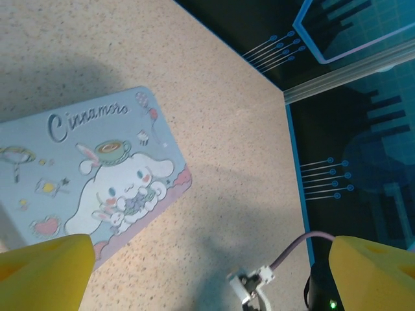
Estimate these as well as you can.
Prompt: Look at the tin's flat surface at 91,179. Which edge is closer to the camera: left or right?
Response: Left

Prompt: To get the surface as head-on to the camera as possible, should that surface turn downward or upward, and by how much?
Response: Turn it 9° down

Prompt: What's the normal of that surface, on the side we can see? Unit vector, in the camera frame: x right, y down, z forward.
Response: x=0.76, y=-0.21, z=-0.62

